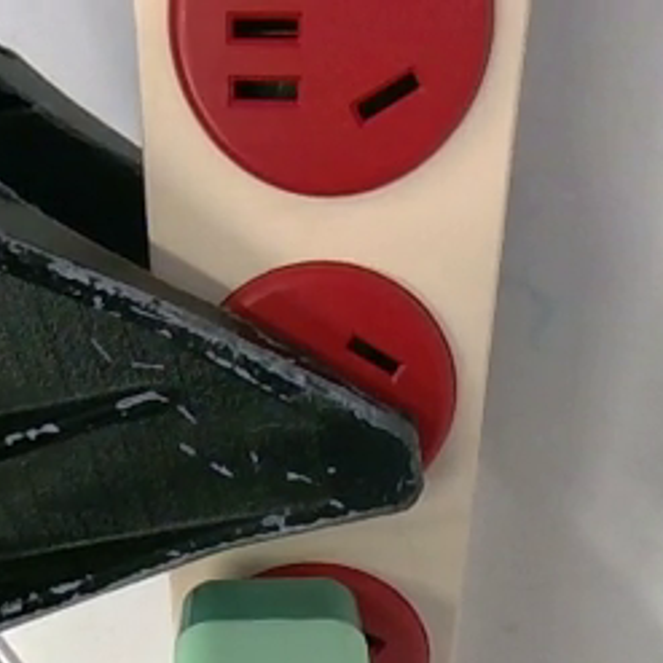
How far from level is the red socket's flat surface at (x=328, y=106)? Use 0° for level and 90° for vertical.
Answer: 43 degrees
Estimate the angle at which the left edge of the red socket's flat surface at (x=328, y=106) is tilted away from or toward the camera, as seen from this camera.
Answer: 3 degrees toward
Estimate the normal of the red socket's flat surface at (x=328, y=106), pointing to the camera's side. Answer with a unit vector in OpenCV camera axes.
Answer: x=0.05, y=0.31, z=-0.95
